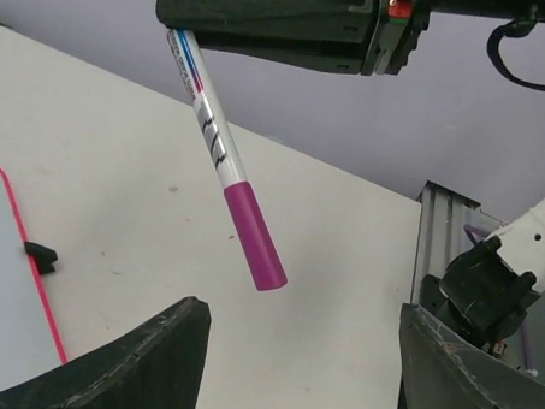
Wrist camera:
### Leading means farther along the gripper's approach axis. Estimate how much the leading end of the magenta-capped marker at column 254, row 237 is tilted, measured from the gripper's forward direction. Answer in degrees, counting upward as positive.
35

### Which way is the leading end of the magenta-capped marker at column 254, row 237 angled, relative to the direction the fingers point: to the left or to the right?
Left

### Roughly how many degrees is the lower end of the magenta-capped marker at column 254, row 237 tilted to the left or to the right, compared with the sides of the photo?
19 deg right

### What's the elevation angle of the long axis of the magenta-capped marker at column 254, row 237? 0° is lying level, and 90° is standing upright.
27 deg

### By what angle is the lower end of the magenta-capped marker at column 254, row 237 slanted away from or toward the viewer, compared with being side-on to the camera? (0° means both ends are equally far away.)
8 deg toward

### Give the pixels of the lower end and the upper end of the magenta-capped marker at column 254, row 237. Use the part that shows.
column 273, row 290 and column 236, row 184

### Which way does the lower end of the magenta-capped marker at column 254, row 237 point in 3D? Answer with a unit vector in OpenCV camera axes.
x=0.33, y=0.93, z=-0.19

